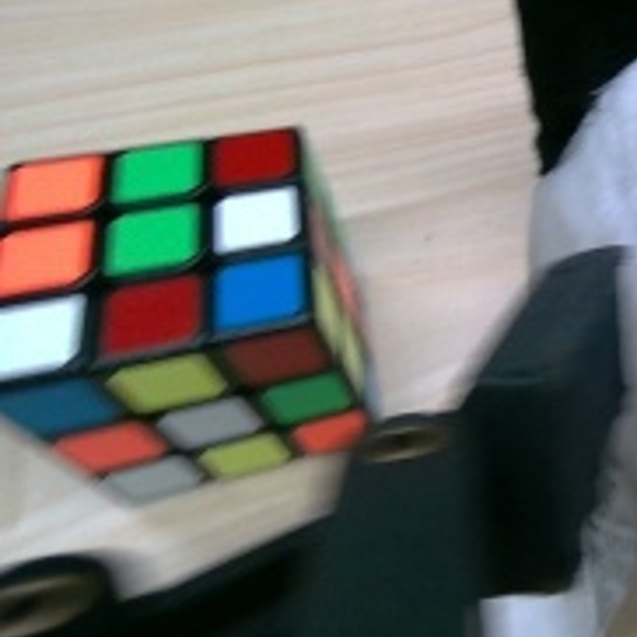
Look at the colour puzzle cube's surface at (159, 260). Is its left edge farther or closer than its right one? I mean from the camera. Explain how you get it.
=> Normal (right, down, forward): x=-0.28, y=-0.52, z=-0.81
Result: Farther
